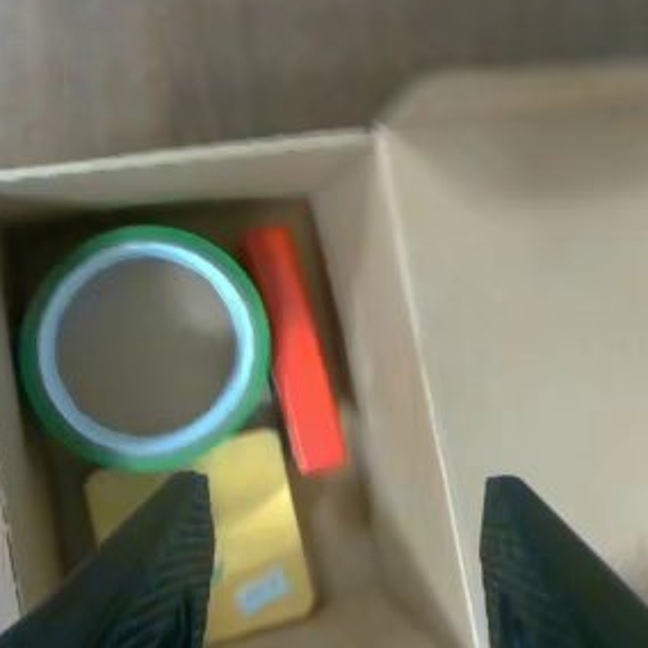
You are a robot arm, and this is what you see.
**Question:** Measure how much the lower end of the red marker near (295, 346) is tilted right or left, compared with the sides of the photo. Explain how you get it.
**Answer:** Ends: lower (321, 471); upper (270, 225)
Result: right by 12°

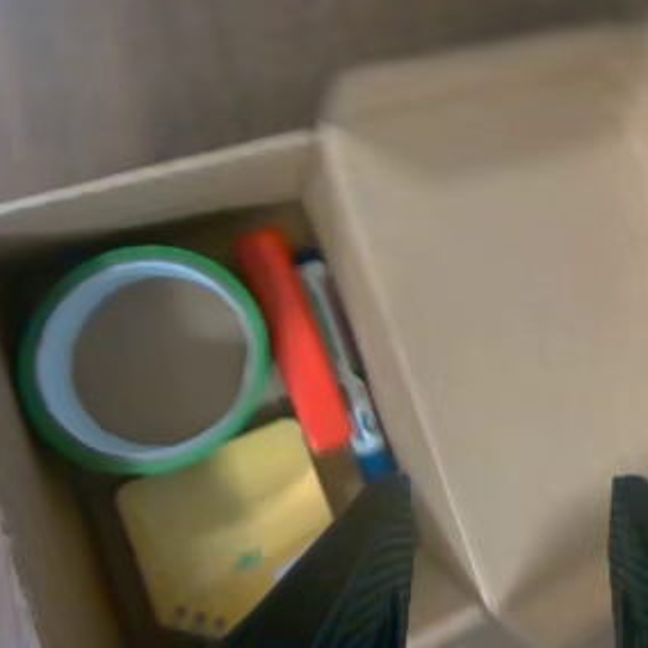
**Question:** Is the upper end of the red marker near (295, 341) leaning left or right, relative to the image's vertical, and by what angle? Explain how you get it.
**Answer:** Ends: upper (254, 232); lower (336, 451)
Result: left by 21°

